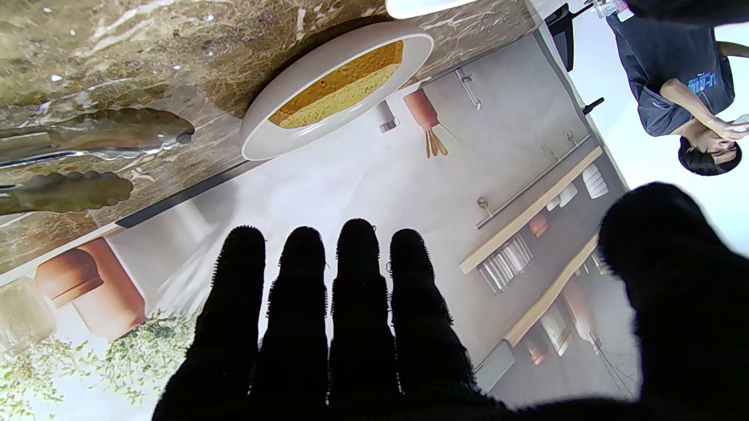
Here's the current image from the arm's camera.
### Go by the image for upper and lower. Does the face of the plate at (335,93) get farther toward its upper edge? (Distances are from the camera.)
no

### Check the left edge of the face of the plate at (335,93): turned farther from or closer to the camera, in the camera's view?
closer to the camera

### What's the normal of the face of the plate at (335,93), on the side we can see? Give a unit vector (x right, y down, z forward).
(0.48, 0.87, 0.11)

